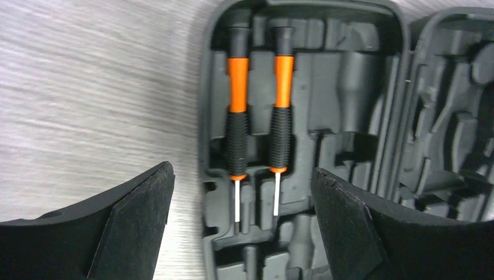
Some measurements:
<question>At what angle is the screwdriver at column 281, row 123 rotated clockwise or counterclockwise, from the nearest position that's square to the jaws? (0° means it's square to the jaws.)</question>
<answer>Clockwise by 1°.</answer>
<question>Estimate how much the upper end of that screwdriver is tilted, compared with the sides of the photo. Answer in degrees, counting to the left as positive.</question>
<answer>-3</answer>
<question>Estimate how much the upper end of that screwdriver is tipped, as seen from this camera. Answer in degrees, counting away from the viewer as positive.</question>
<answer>-16</answer>
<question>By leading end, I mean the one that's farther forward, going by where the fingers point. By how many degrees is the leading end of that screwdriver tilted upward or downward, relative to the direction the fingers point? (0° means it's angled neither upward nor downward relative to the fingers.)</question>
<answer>Upward by 58°.</answer>
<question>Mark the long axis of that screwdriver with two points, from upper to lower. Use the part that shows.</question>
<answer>column 286, row 27 and column 275, row 216</answer>
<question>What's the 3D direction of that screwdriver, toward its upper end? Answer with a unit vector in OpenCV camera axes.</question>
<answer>[0.01, -0.95, -0.31]</answer>
